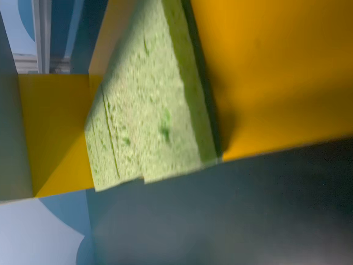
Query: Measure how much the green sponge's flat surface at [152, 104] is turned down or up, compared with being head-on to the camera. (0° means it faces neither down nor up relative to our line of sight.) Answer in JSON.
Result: {"direction": "down", "degrees": 2}
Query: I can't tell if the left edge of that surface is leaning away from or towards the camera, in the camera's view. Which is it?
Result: Away
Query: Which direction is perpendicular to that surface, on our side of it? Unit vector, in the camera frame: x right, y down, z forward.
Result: (-0.81, 0.07, -0.58)
